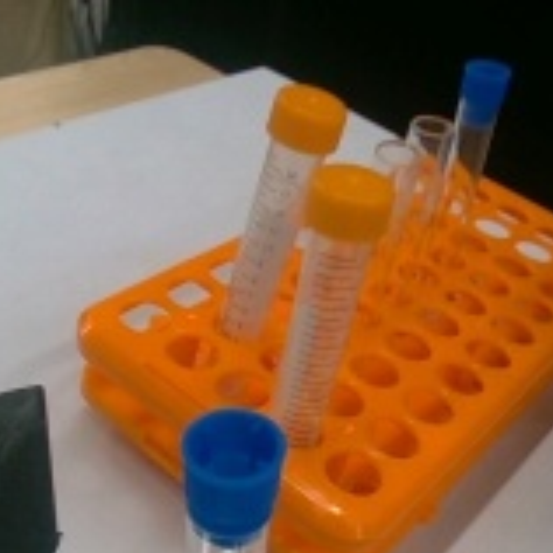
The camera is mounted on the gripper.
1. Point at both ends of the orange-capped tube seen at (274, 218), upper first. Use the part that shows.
(316, 88) and (235, 338)
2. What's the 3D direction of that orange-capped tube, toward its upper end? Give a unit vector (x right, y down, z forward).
(0.27, -0.78, -0.57)
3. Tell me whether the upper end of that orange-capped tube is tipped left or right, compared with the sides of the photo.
right
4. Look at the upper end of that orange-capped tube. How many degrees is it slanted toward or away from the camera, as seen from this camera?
32 degrees toward
